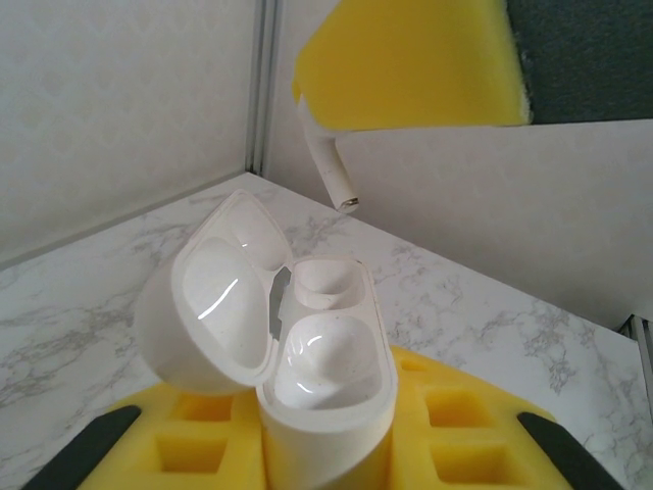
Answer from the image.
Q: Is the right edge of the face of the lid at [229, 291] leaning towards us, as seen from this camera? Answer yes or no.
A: no
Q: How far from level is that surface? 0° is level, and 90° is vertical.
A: 41°
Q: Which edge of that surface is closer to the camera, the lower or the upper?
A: the lower edge
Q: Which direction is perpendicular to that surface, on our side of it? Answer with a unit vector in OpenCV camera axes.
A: (0.77, -0.56, -0.30)
